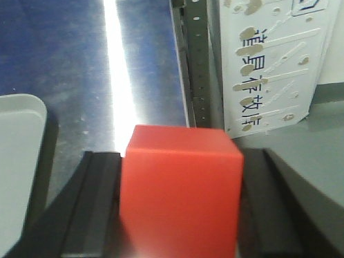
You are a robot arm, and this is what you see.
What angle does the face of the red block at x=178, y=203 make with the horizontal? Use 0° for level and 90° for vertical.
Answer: 47 degrees
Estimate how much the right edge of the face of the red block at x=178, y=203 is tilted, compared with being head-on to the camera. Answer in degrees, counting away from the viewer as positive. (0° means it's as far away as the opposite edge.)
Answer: 4
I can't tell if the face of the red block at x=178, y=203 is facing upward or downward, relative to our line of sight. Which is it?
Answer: Down
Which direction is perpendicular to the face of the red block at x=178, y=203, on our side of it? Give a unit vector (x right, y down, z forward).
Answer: x=0.04, y=0.24, z=-0.97
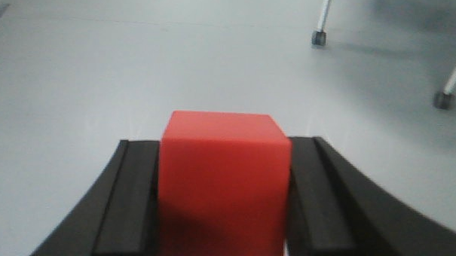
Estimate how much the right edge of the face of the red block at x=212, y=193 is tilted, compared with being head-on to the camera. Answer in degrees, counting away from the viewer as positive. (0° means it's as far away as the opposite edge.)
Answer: 7
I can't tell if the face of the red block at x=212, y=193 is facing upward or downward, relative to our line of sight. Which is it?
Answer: Down
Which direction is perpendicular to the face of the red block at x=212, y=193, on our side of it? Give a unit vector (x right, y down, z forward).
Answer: x=0.13, y=0.38, z=-0.92
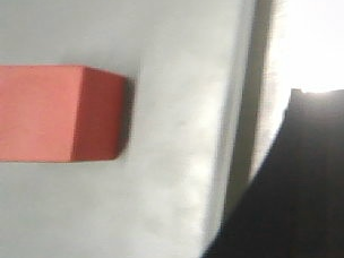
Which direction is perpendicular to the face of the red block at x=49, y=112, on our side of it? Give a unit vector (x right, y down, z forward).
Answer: x=-0.13, y=-0.02, z=-0.99
